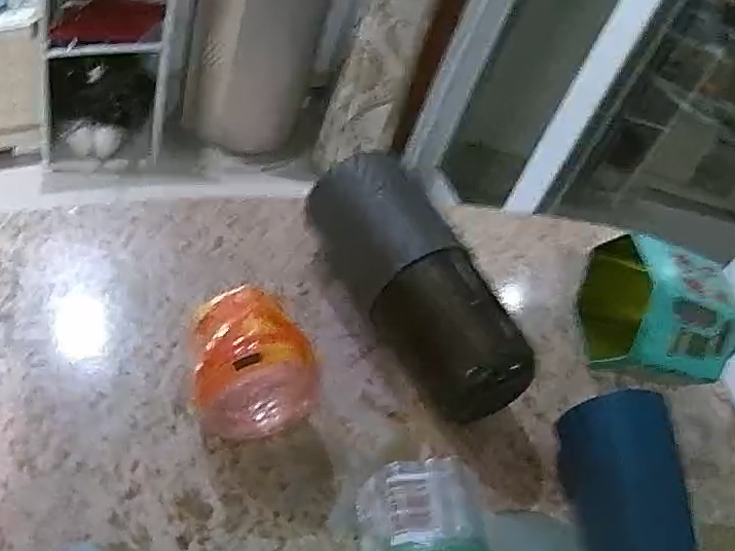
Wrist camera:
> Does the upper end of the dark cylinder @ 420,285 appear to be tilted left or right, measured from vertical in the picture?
Left
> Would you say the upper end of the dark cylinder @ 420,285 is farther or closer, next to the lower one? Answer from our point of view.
Farther
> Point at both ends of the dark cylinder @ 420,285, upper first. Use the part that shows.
337,162 and 499,412
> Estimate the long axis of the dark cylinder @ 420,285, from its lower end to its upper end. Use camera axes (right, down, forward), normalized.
[-0.47, -0.76, 0.45]
